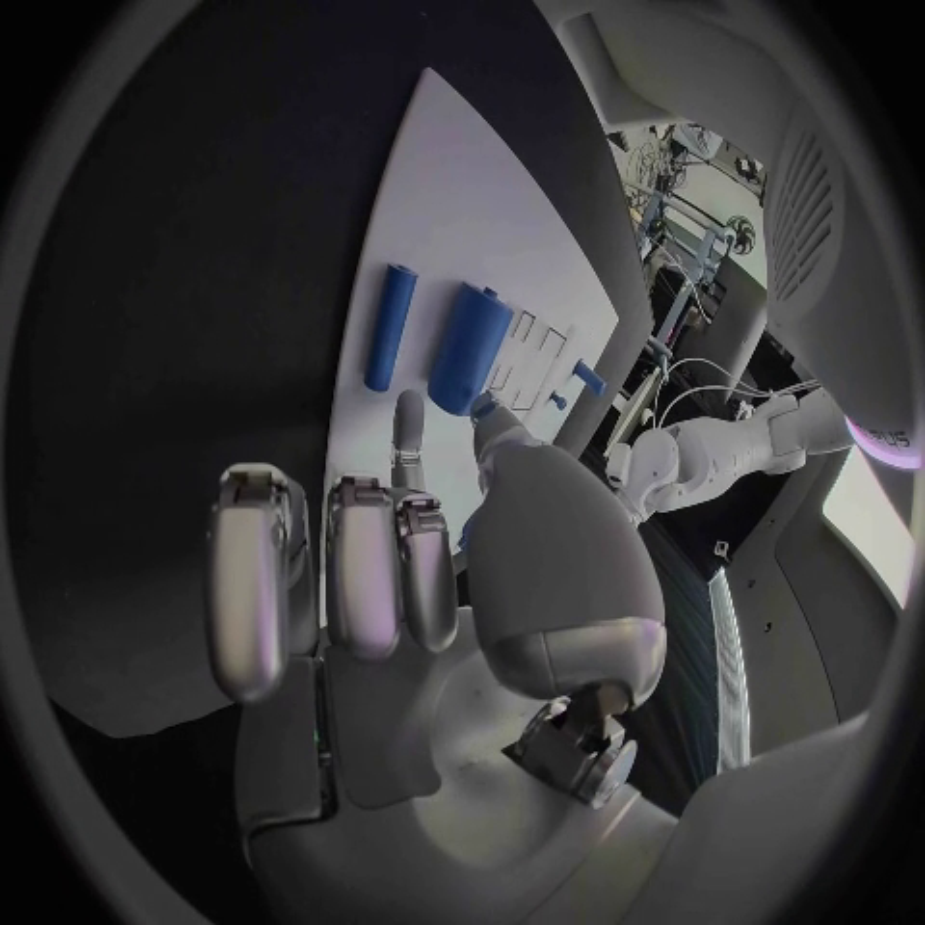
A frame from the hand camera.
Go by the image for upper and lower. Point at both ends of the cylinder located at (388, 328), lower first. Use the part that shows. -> (376, 390) and (403, 266)
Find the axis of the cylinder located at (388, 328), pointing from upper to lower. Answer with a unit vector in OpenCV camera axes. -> x=-0.37, y=0.76, z=0.54
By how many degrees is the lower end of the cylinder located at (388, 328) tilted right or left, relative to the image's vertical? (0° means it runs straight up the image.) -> 12 degrees left
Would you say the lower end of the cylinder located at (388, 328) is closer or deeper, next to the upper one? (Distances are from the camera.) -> deeper
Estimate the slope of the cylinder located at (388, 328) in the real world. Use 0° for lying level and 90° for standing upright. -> 0 degrees
